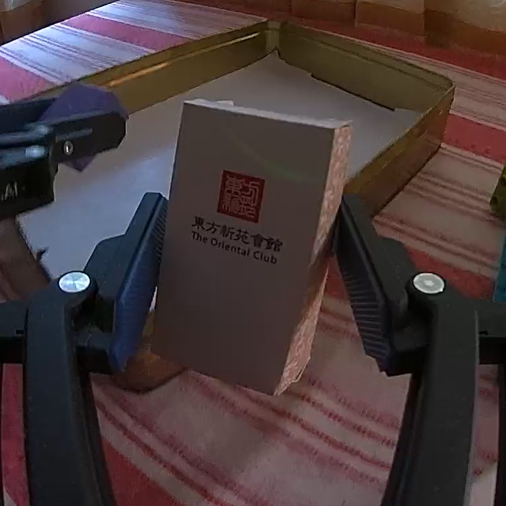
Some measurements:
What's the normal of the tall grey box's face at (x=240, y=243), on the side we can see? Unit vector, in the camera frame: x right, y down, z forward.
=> [-0.32, 0.25, -0.91]
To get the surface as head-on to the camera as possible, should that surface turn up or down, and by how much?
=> turn it 14 degrees up
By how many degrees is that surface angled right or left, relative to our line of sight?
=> 21 degrees left
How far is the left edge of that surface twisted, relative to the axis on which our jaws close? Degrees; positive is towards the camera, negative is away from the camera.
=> -20
